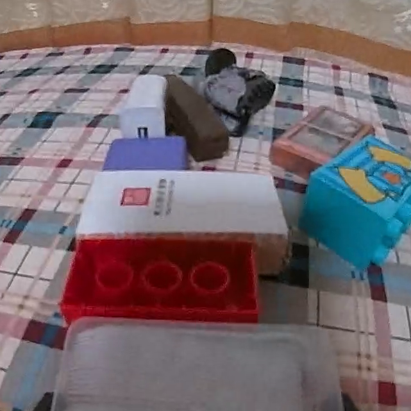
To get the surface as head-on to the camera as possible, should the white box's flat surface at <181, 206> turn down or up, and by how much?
turn it 50° down
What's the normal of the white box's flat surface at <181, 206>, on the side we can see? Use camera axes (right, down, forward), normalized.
(0.01, -0.77, -0.64)
